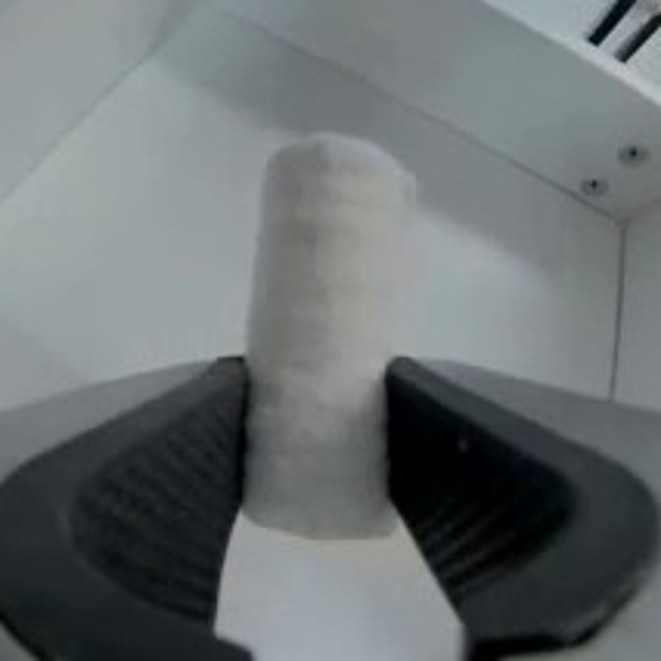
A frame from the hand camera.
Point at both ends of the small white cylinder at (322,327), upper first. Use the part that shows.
(336,134) and (305,538)
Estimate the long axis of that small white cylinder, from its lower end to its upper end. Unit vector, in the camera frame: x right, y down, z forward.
(0.07, -1.00, -0.06)
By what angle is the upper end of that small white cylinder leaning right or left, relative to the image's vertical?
4 degrees right
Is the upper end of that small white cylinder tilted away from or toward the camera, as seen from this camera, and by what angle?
4 degrees toward the camera
